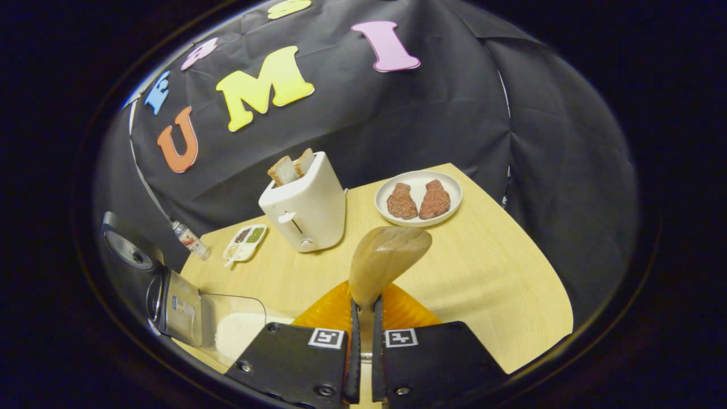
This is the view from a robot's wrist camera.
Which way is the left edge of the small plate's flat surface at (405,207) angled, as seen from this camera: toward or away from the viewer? Away
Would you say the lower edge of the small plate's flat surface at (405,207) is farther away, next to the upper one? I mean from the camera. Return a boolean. False
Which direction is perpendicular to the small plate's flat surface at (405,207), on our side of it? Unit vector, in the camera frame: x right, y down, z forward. x=-0.33, y=-0.73, z=-0.60
